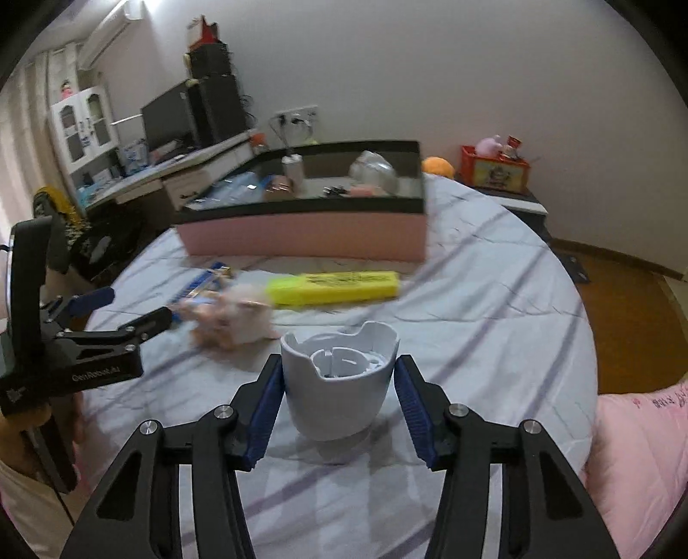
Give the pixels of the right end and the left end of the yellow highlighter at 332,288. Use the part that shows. 399,285 and 266,292
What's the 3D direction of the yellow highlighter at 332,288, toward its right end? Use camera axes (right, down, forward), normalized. (0.99, -0.06, -0.11)
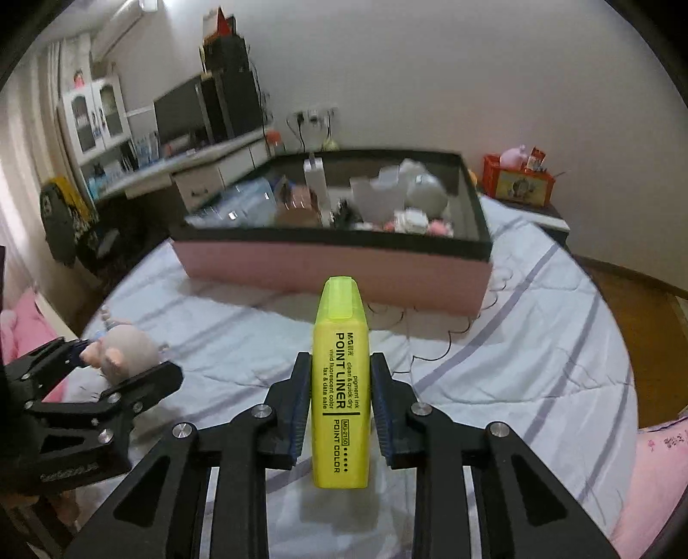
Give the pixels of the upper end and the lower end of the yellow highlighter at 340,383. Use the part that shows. 341,276 and 338,488
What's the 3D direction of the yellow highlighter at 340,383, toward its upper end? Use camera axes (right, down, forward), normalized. (0.01, -0.83, 0.56)
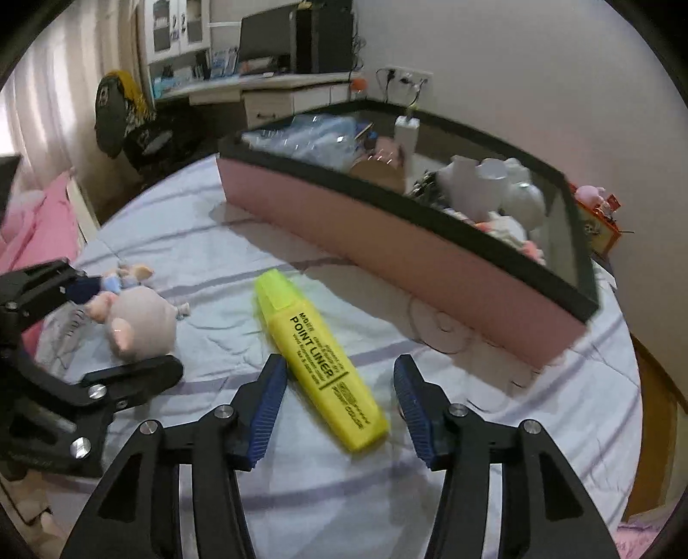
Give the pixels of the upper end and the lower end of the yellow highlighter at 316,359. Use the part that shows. 265,272 and 371,443
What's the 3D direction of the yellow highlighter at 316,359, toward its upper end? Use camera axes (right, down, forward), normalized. (-0.54, -0.70, 0.46)
